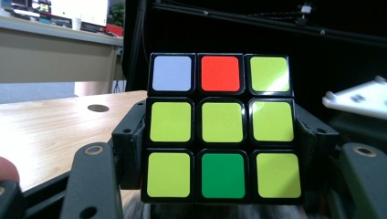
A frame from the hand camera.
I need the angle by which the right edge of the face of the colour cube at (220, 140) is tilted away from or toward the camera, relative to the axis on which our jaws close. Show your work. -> Normal (right, down, forward): x=-0.09, y=-0.23, z=-0.97
Line between the fingertips: x=1.00, y=0.00, z=0.00
Result: toward by 5 degrees
